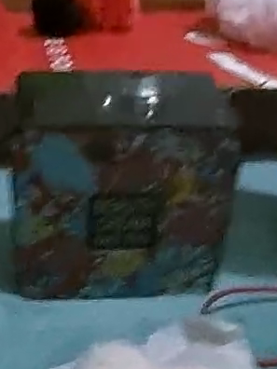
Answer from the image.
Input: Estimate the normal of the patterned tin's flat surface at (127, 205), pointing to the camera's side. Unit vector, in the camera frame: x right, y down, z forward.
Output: [0.13, 0.56, -0.82]
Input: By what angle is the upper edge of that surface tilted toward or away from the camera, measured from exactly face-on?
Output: Toward by 36 deg
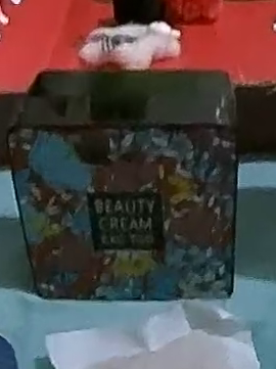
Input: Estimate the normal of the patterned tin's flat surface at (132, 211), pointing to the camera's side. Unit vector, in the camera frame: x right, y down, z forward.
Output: [-0.06, 0.56, -0.83]
